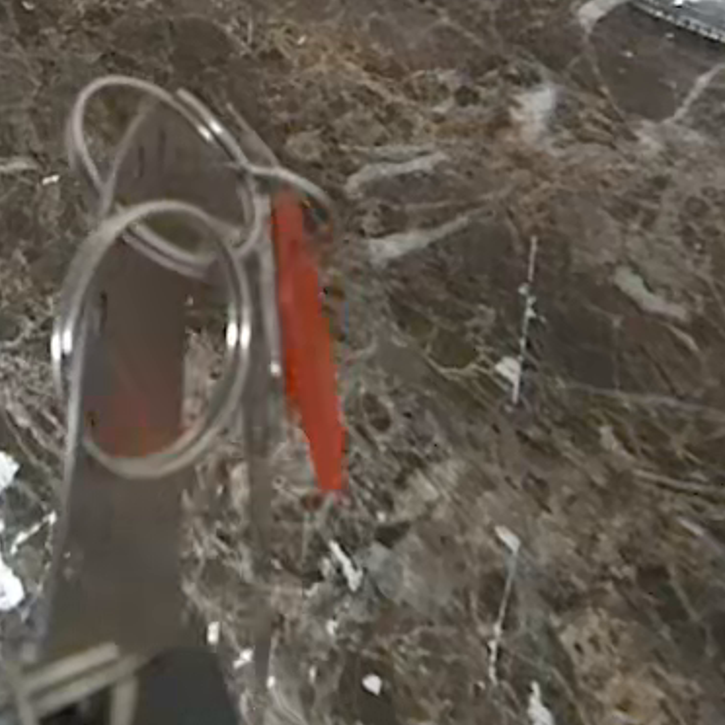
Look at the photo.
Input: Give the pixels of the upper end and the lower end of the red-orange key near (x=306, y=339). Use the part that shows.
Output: (x=282, y=193) and (x=331, y=493)
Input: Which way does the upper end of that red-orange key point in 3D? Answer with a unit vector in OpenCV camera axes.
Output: [-0.16, -0.94, 0.29]
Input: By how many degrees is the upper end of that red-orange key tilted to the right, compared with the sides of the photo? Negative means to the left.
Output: -9
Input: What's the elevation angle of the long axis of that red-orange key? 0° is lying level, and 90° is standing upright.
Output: 4°
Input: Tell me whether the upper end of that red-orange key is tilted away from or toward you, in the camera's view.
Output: Away from me
